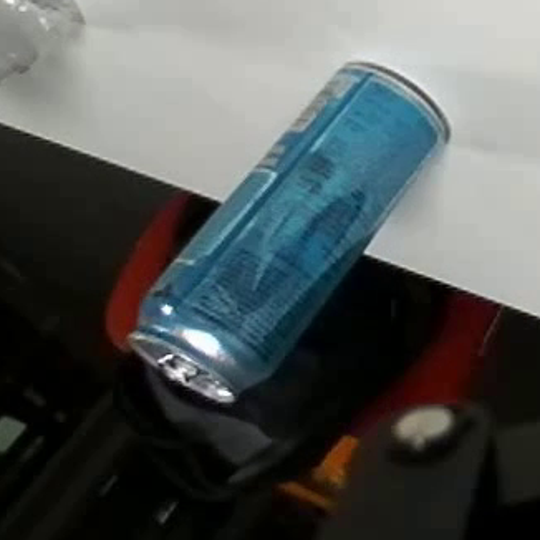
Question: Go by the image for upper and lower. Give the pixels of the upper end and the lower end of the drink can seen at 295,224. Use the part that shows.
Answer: 407,80 and 173,381

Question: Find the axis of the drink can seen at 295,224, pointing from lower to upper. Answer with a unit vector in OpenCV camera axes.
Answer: [0.55, -0.80, 0.25]

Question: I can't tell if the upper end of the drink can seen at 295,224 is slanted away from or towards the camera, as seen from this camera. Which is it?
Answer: away

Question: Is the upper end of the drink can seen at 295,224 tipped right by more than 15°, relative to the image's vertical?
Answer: yep

